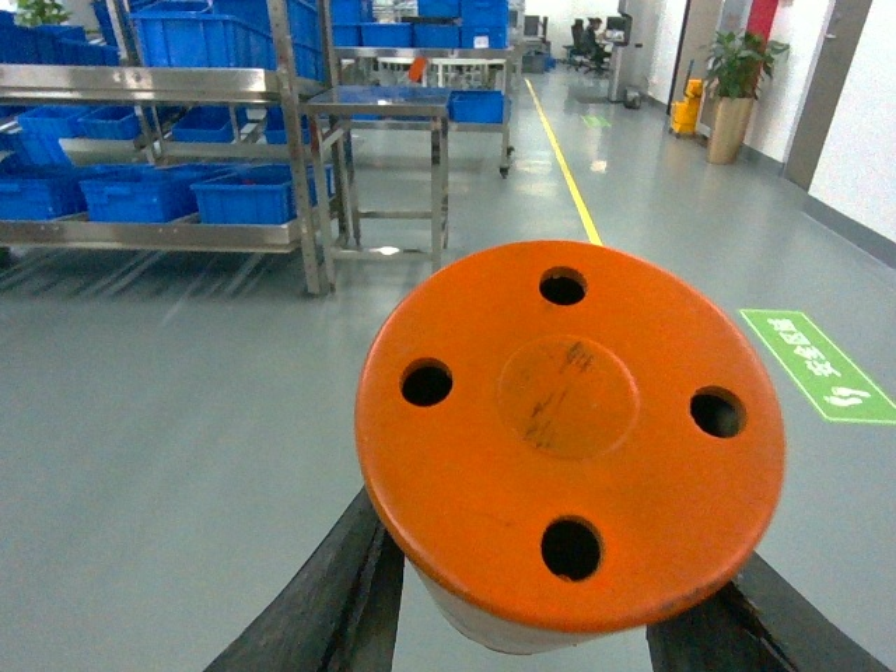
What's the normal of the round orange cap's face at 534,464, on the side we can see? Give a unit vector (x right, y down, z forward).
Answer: (-0.04, -0.13, -0.99)
